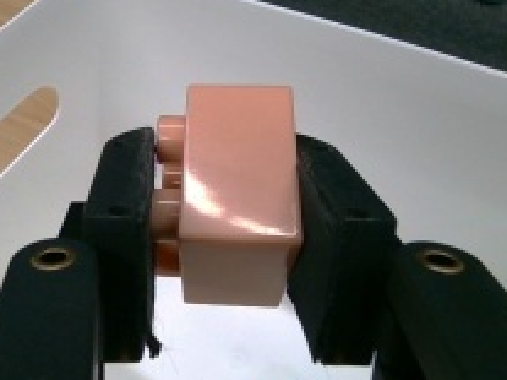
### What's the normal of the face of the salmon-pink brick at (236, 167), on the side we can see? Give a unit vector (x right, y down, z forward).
(0.07, -0.49, -0.87)

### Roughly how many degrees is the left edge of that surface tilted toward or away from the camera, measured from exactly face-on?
toward by 3°

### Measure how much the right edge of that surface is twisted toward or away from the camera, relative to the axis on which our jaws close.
toward by 4°

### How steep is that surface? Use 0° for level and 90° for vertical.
8°

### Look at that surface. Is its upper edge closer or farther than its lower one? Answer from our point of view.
farther

